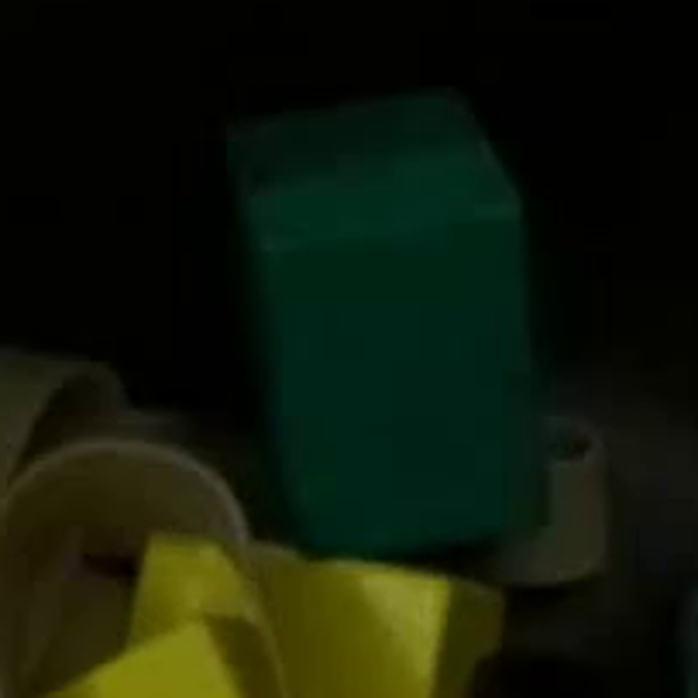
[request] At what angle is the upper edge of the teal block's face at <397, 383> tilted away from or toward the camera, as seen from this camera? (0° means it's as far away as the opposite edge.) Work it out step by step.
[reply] Normal (right, down, forward): x=0.11, y=0.30, z=-0.95
Result: 18 degrees toward.
